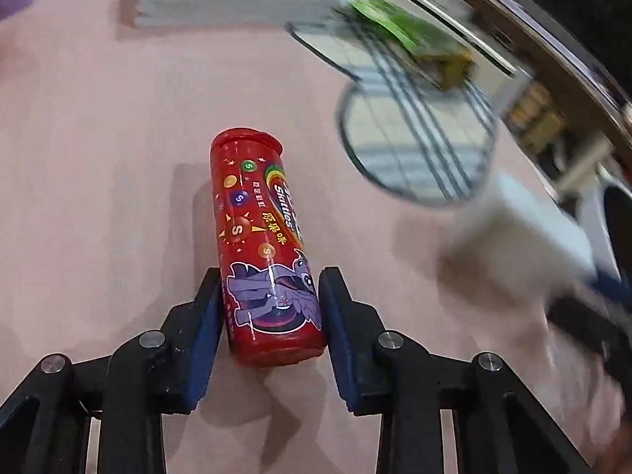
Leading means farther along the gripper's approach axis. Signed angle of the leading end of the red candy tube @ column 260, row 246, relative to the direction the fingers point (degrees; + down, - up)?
-35
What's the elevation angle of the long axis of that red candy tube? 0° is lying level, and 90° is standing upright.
8 degrees.
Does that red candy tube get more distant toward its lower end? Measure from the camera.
Nope.
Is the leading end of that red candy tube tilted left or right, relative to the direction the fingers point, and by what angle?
11 degrees left.
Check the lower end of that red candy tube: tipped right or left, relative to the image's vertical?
Right.
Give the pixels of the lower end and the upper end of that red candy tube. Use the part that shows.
column 281, row 365 and column 240, row 127
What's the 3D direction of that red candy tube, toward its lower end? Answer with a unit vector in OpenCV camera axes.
[0.24, 0.84, -0.50]
